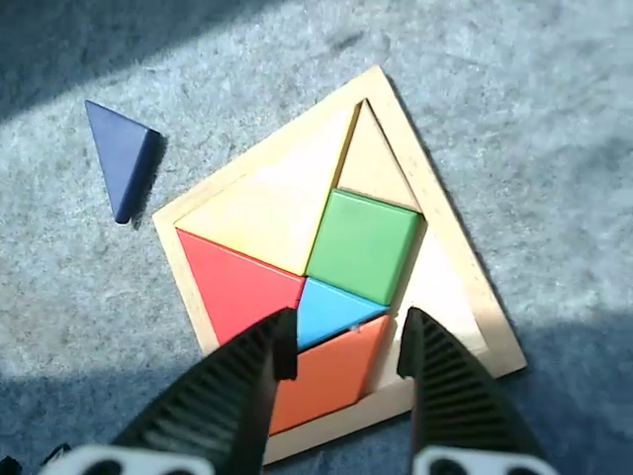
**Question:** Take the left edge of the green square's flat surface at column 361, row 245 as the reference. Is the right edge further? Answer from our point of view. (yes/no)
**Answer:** no

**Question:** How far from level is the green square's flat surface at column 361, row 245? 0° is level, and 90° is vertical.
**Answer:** 0°

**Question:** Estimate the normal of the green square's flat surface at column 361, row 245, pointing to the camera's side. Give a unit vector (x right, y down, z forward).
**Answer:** [-0.40, -0.02, -0.92]

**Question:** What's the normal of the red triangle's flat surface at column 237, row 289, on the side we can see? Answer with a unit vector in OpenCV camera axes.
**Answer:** [-0.40, 0.00, -0.92]

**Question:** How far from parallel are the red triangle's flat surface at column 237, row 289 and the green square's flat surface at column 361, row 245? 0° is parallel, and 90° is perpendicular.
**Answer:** 1°

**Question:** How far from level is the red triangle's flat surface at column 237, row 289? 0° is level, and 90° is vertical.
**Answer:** 1°

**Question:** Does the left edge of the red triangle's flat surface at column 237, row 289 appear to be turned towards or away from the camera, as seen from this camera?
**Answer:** away

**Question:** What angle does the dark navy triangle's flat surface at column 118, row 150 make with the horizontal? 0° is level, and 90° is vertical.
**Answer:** 0°

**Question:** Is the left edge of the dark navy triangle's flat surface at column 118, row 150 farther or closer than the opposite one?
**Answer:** farther

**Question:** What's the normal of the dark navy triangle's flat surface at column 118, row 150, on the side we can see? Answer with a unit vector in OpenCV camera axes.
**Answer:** [-0.39, -0.03, -0.92]

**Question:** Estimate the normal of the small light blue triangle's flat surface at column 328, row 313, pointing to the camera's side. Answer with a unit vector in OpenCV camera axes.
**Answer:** [-0.38, -0.02, -0.92]

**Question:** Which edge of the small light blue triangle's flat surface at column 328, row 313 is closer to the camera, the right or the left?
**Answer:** right

